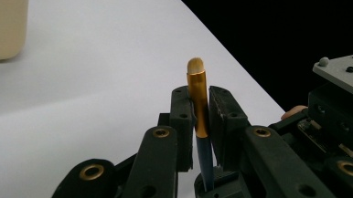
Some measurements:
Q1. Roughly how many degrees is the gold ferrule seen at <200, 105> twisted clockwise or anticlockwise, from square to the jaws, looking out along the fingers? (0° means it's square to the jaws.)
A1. 9° anticlockwise.

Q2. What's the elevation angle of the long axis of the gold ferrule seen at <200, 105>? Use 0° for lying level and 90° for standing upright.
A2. 38°.

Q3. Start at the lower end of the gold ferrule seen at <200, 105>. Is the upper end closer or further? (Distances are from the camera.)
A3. Closer.

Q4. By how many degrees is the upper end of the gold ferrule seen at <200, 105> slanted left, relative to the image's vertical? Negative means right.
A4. 9

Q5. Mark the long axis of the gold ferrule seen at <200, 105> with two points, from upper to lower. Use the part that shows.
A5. <195, 72> and <205, 137>

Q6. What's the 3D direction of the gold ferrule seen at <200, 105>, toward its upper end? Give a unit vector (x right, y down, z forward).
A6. (-0.18, -0.96, -0.23)

